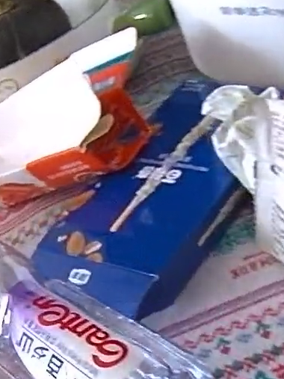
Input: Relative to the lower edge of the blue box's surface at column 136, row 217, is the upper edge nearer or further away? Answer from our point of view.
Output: further away
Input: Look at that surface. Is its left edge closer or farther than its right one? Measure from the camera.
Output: farther
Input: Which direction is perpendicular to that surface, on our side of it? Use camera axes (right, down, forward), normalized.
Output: x=-0.36, y=-0.73, z=-0.58
